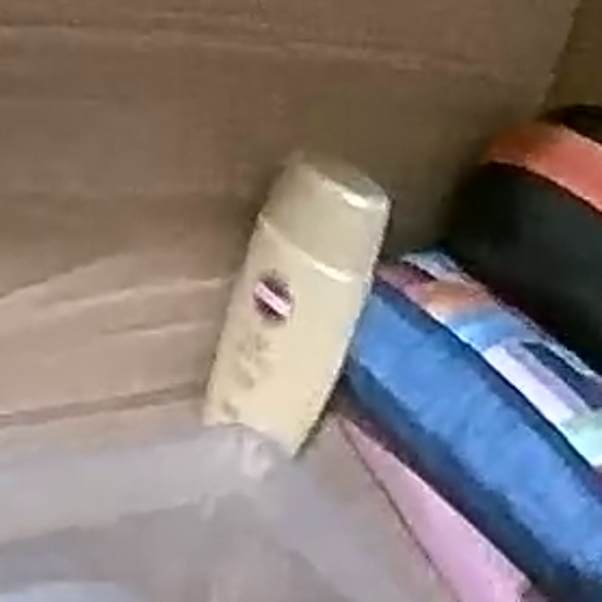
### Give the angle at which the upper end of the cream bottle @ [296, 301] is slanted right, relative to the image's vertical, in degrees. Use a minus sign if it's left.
18

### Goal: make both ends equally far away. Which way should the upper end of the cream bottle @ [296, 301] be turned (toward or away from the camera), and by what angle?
turn it away from the camera by 23 degrees

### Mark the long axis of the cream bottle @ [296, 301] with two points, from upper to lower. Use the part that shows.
[340, 161] and [249, 441]

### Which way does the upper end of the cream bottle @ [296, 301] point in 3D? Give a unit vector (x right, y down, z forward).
[0.30, -0.87, -0.39]

